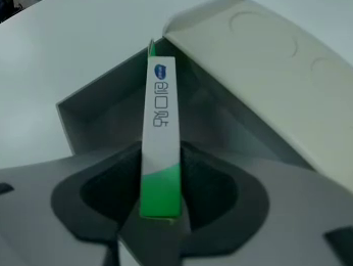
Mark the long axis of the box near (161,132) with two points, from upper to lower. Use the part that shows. (160,55) and (161,217)
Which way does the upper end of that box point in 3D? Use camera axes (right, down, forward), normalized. (-0.04, -0.99, 0.14)
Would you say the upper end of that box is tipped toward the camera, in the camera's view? Nope
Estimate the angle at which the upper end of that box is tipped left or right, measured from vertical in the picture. 0°
